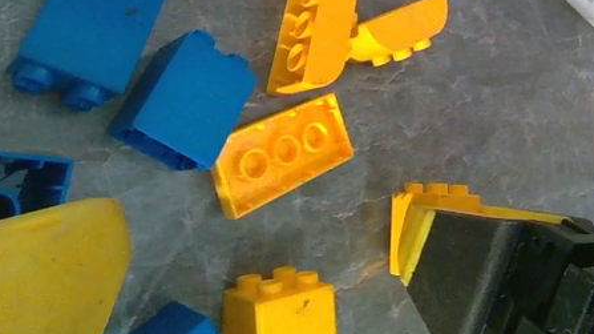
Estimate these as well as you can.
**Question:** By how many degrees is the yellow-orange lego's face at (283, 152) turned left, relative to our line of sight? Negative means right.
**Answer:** -31

